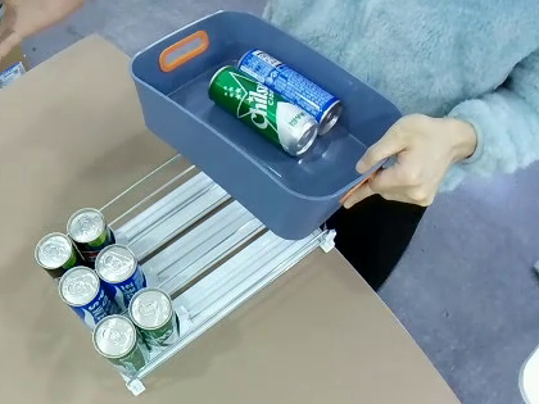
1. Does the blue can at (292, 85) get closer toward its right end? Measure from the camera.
Yes
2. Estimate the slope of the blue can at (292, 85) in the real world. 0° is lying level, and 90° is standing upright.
1 deg
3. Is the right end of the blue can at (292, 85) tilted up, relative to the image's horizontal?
No
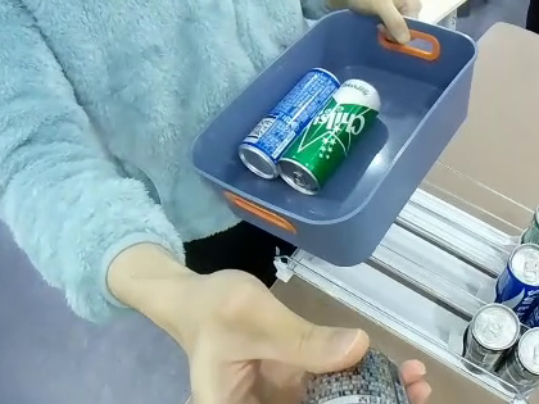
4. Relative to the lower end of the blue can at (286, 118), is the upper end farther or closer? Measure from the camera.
Farther
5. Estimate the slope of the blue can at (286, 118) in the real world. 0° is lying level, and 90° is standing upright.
1 deg
